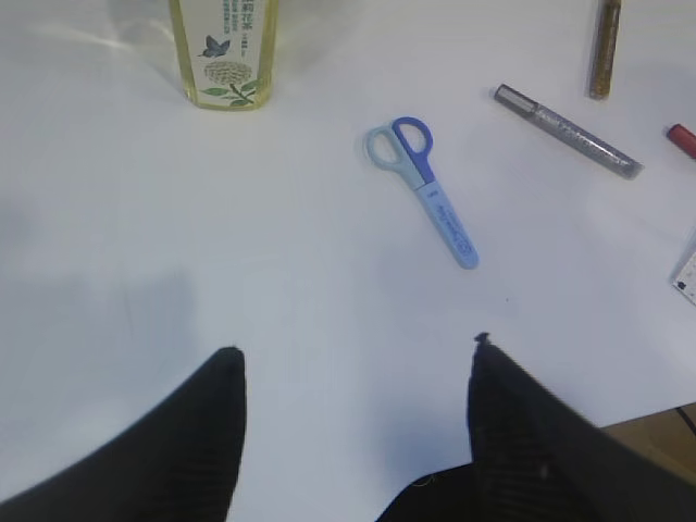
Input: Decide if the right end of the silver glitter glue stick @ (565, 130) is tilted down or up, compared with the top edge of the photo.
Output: down
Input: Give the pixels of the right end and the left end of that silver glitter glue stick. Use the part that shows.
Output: (636, 175) and (497, 89)
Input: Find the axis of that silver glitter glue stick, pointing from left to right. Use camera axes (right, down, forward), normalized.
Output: x=0.86, y=0.51, z=0.06
